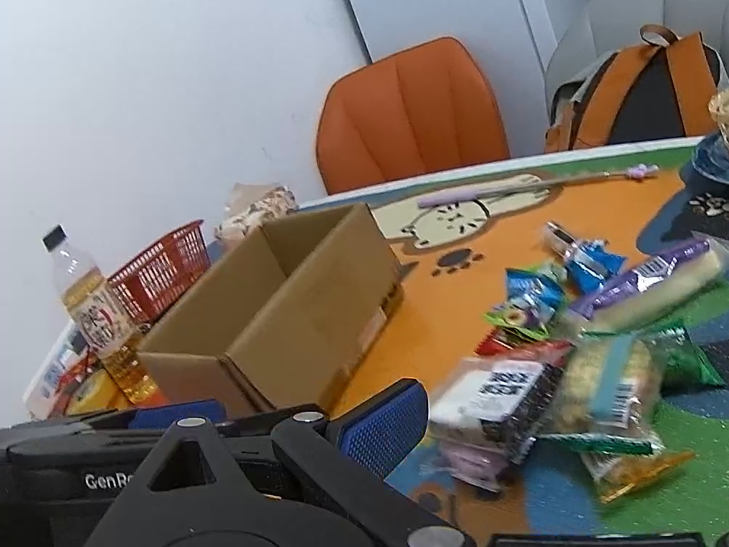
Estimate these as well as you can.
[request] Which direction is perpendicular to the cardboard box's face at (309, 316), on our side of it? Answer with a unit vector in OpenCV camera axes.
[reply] [0.70, -0.16, -0.69]
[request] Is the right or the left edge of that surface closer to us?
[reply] the left edge
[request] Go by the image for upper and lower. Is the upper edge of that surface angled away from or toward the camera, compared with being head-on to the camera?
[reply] away from the camera
